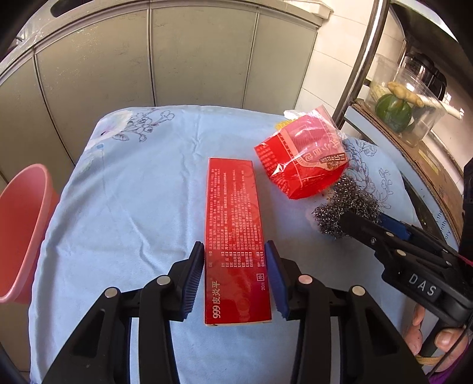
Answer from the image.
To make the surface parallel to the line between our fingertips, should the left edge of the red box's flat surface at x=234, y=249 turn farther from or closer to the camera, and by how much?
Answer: Turn it 8° farther from the camera
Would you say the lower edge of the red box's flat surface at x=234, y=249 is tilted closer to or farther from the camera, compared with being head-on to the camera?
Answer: Closer to the camera
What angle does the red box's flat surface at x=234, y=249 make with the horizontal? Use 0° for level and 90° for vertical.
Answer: 2°
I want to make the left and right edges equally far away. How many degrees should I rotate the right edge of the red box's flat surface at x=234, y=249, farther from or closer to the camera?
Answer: Turn it 9° closer to the camera
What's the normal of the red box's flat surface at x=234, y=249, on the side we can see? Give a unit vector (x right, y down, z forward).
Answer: [0.15, -0.62, -0.77]
